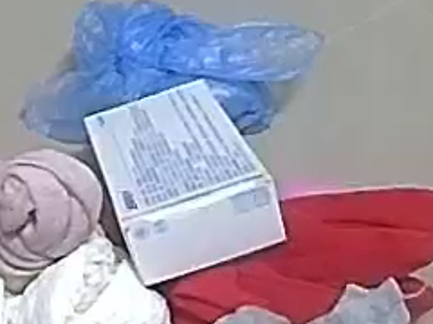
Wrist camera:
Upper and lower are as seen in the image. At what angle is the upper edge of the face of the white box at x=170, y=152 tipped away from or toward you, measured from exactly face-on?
63 degrees away from me.
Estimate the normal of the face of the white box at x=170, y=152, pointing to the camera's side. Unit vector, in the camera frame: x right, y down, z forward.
(-0.23, -0.86, -0.45)
